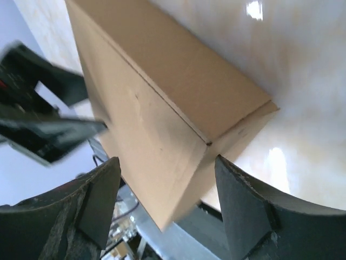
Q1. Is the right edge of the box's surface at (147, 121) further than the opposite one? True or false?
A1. False

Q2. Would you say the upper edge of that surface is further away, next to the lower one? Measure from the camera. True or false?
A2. False

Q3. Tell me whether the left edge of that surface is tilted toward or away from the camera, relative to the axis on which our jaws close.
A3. Away

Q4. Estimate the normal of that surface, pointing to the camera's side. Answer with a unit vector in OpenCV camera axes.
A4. x=-0.77, y=0.43, z=-0.47

